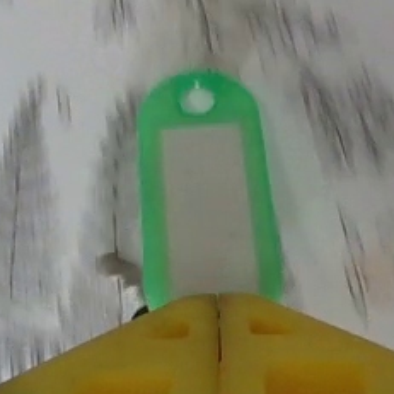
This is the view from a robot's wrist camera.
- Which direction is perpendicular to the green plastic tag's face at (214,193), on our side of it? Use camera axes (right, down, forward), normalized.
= [0.08, -0.25, -0.96]
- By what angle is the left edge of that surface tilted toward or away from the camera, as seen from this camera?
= Toward by 6 deg
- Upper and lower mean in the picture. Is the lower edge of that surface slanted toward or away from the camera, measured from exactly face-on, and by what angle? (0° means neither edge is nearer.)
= Toward by 15 deg
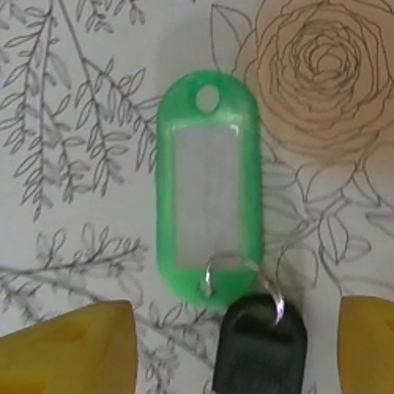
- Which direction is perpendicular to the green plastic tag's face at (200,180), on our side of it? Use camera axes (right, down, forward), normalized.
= [-0.31, 0.09, -0.95]
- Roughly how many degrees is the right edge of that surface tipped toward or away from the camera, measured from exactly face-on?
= Toward by 18 deg
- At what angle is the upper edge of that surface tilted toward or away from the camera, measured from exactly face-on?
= Toward by 4 deg
